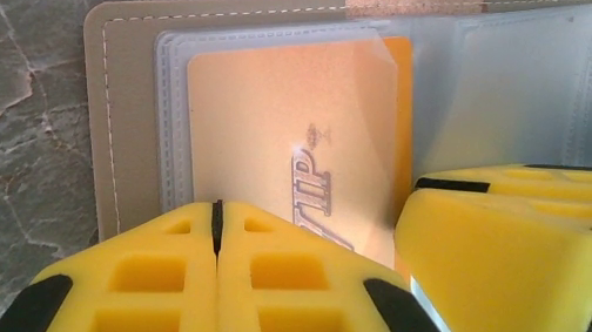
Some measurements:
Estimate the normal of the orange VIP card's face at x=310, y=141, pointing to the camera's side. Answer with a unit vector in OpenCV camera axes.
(0.49, 0.30, -0.82)
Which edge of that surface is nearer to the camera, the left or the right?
left
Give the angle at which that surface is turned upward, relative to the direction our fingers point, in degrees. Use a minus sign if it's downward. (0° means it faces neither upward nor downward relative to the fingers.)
20
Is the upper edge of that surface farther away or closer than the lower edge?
closer
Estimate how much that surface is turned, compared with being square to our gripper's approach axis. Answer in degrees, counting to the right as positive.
22
